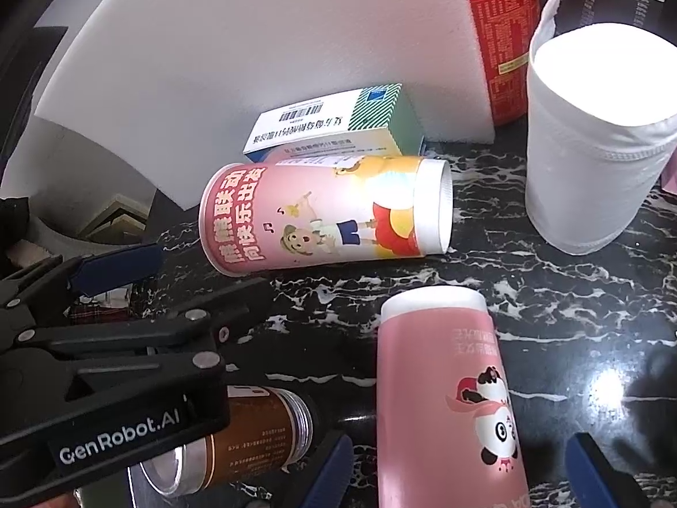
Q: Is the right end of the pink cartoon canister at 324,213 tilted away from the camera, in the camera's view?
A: nope
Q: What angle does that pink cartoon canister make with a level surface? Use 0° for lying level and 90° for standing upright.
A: 8°
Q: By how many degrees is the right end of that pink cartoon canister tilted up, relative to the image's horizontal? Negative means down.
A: 6
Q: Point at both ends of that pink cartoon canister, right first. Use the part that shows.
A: 452,207 and 199,232
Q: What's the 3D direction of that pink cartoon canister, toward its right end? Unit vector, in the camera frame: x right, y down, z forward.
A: [0.93, -0.03, -0.37]
